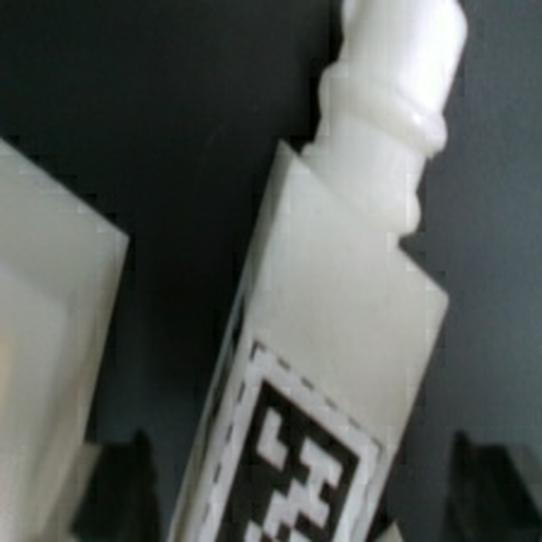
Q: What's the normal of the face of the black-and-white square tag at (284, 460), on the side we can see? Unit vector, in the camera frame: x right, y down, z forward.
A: (0.05, 0.23, -0.97)
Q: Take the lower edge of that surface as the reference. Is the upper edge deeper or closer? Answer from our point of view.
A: closer
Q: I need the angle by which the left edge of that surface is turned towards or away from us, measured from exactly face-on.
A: 6° towards
